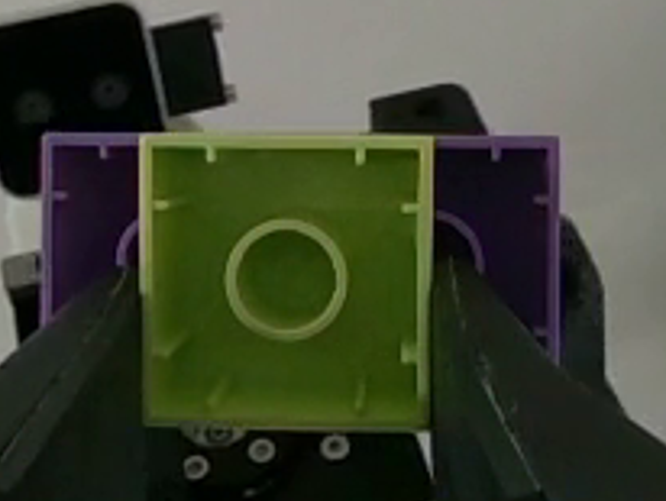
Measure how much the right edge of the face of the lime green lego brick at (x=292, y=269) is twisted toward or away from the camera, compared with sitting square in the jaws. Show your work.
Normal (right, down, forward): (-0.04, 0.07, -1.00)
Line between the fingertips: (1.00, -0.01, -0.01)
Result: Toward the camera by 1 deg.
